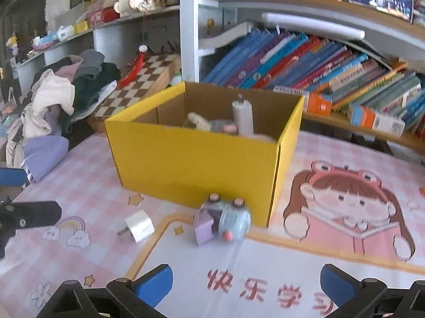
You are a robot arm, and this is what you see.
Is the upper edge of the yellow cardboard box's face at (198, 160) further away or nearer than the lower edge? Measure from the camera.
nearer
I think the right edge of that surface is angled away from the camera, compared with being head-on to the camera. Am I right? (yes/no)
no
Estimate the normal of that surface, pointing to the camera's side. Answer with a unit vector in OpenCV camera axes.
(-0.42, 0.49, -0.76)
